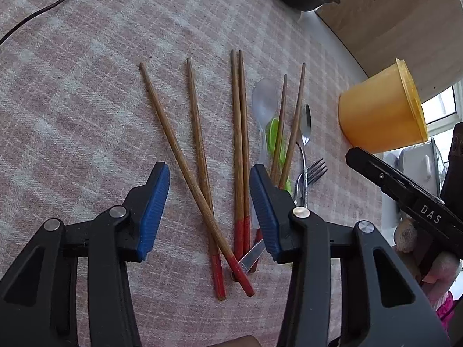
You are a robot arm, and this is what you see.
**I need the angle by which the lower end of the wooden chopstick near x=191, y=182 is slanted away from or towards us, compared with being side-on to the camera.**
5 deg away

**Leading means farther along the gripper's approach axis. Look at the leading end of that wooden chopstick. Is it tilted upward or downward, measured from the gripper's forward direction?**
up

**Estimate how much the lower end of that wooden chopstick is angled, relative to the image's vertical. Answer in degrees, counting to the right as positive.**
26

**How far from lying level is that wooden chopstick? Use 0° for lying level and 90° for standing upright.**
5 deg

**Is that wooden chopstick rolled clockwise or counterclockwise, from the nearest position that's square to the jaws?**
CCW

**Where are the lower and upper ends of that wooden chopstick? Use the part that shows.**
x=252, y=295 and x=140, y=63

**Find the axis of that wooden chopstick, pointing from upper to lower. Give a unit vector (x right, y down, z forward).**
x=0.43, y=0.90, z=0.10

